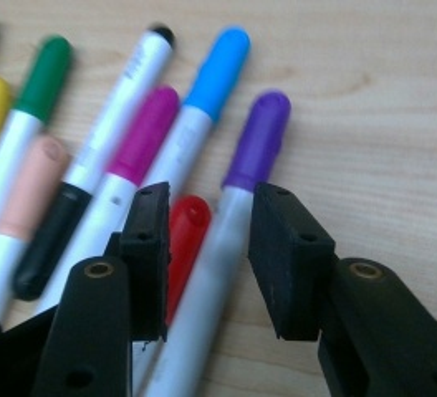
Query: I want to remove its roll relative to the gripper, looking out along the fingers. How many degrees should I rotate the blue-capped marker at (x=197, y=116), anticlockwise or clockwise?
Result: turn it anticlockwise by 29 degrees
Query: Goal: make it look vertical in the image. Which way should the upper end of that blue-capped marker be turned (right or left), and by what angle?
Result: turn it left by 26 degrees
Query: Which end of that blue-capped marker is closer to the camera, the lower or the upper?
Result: lower
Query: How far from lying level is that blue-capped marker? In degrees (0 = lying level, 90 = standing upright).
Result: 2 degrees
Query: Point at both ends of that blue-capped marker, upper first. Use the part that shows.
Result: (x=241, y=29) and (x=158, y=196)
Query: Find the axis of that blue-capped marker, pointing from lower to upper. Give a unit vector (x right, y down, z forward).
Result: [0.39, -0.88, 0.27]
